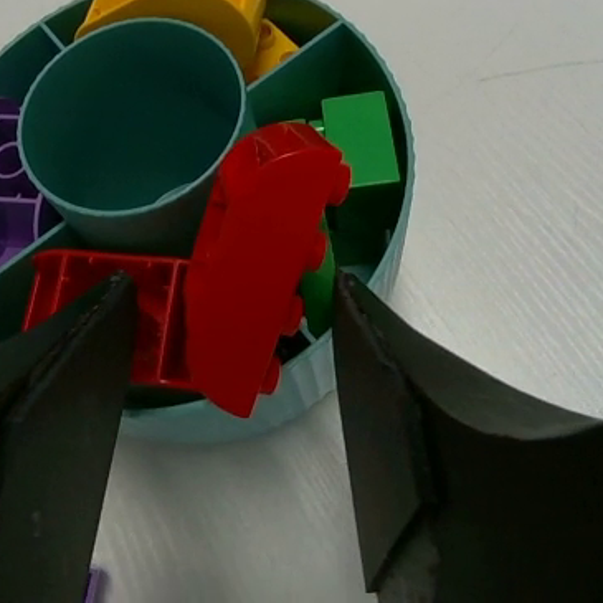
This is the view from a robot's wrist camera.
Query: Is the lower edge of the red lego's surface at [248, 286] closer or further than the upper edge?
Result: Further
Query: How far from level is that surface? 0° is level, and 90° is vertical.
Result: 43 deg
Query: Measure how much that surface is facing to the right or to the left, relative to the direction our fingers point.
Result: 4 deg right
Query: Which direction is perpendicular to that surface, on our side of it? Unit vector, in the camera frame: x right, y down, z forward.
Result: x=0.11, y=0.38, z=-0.92
